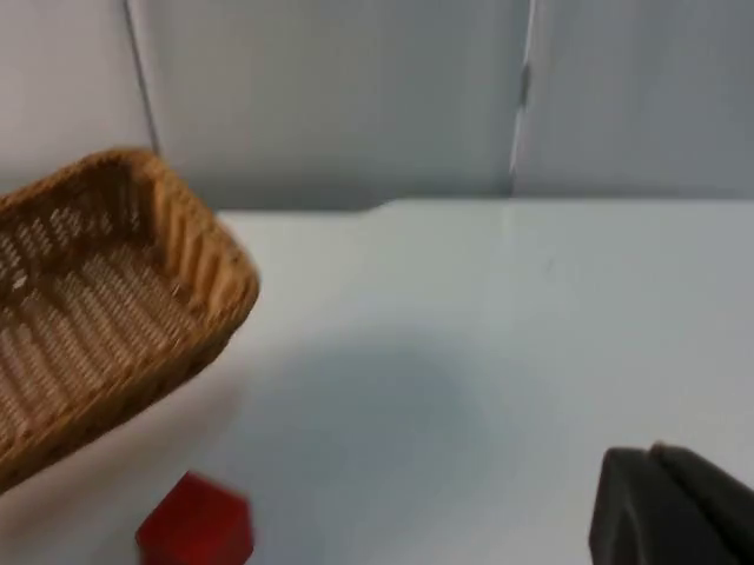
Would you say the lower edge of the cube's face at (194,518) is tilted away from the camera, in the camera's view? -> no
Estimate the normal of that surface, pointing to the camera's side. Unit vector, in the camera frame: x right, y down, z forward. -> x=0.03, y=-0.78, z=-0.63
